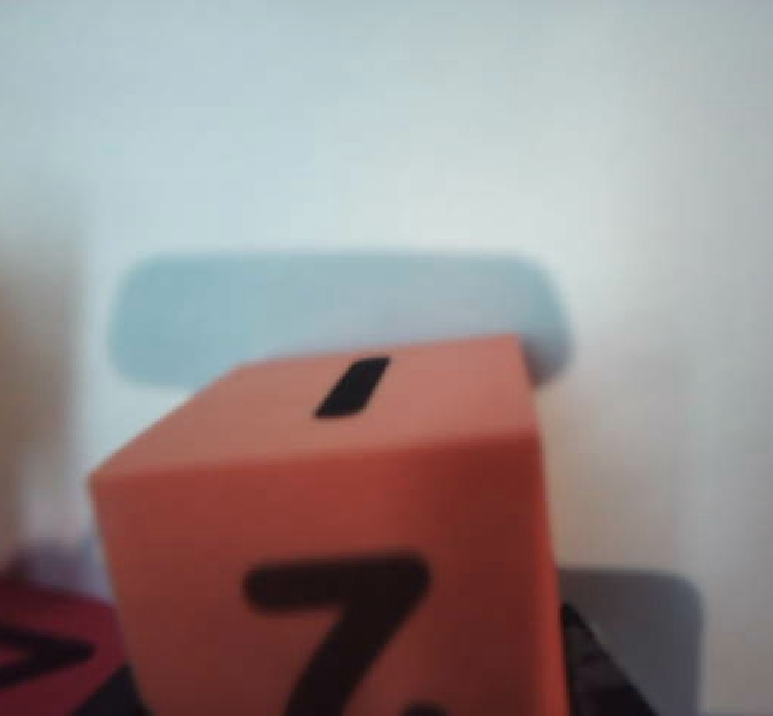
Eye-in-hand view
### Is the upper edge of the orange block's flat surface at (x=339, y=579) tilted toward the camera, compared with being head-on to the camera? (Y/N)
Y

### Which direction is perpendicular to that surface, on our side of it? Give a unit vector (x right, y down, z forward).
[-0.05, 0.22, -0.97]

